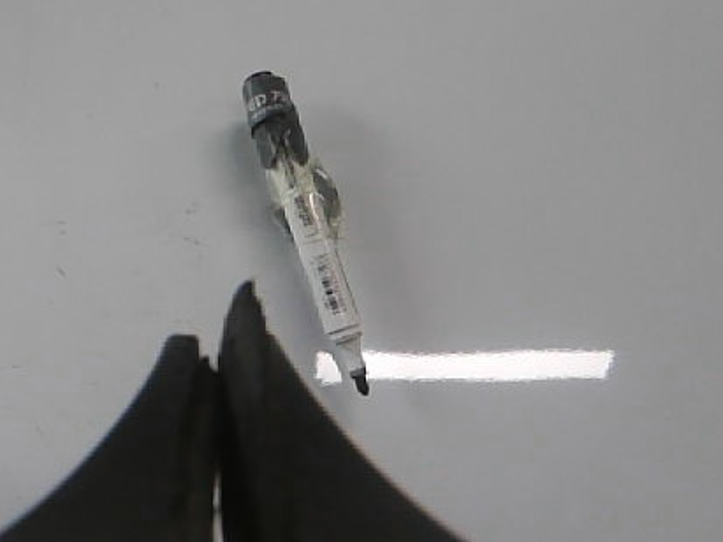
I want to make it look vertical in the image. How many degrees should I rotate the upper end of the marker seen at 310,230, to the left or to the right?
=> Turn it 18 degrees to the right
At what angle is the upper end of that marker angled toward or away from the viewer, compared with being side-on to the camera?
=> 7 degrees away from the viewer
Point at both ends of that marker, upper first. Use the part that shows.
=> 259,72 and 364,394
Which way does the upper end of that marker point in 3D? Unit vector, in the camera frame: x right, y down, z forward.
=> x=-0.31, y=-0.95, z=0.05
